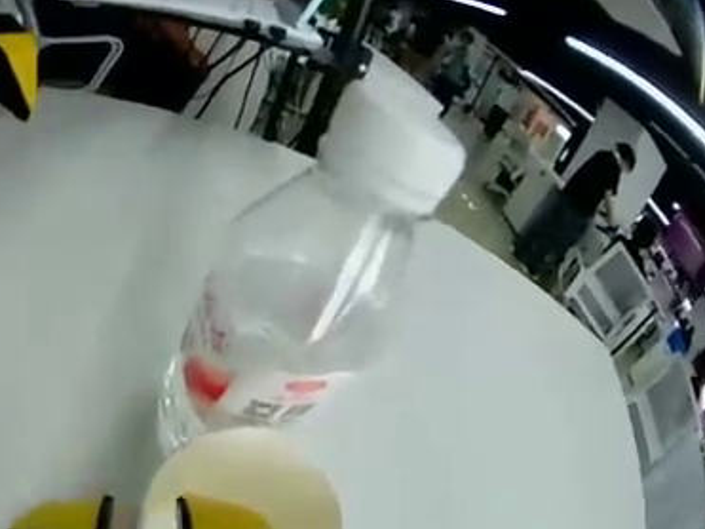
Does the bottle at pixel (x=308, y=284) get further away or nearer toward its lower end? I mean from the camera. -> Further away.
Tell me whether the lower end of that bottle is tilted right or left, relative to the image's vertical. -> Left.
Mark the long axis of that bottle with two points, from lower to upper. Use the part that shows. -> (x=165, y=452) and (x=430, y=104)
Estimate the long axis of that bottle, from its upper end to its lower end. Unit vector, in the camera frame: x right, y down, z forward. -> [-0.60, 0.72, 0.35]
